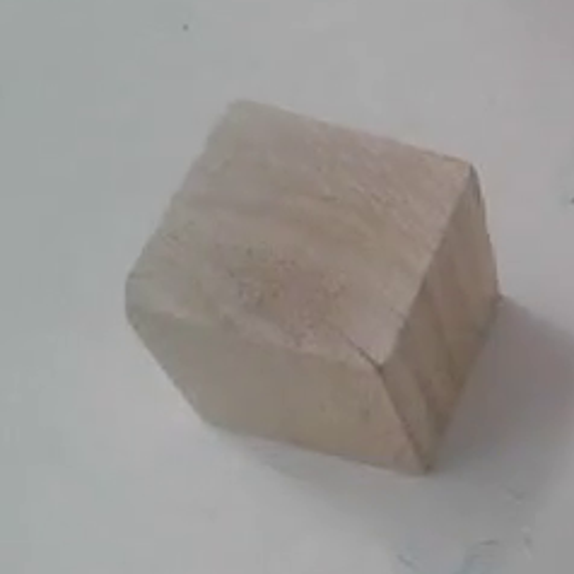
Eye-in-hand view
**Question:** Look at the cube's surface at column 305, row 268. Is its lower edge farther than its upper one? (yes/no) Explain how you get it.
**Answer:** Normal (right, down, forward): (-0.23, -0.56, -0.79)
Result: no

